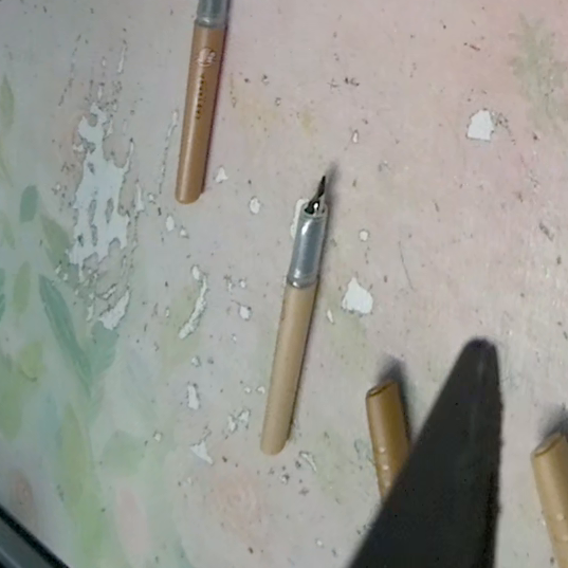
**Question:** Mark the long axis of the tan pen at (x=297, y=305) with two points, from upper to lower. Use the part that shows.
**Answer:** (x=319, y=175) and (x=273, y=454)

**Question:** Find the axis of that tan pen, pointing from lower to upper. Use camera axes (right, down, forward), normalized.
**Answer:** [0.08, -0.77, -0.64]

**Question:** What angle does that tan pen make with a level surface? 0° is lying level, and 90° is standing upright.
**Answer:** 1°.

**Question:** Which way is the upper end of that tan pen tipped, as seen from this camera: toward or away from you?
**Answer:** Toward me.

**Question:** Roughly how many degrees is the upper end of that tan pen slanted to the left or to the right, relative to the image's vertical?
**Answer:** 9° to the right.

